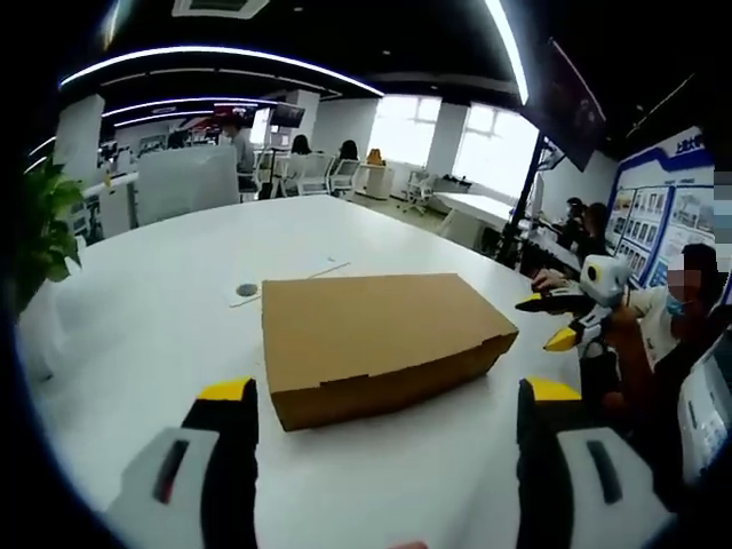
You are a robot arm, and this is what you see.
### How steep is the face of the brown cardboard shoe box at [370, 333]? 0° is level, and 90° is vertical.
1°

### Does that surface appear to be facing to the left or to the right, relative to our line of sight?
right

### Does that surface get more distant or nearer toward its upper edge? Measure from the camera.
more distant

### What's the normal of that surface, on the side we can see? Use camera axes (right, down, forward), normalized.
[0.16, -0.86, -0.49]

